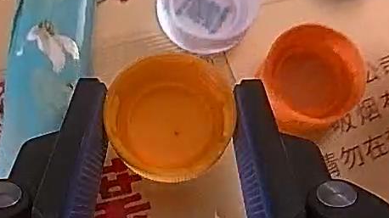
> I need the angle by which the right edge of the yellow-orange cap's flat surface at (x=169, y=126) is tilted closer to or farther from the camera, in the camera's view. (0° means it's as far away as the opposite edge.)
6° farther from the camera
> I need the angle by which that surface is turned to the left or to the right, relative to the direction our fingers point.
7° to the right
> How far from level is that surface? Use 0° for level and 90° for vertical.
18°
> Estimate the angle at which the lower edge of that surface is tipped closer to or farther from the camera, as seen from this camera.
1° closer to the camera
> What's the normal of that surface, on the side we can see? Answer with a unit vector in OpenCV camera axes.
[0.15, -0.04, -0.99]
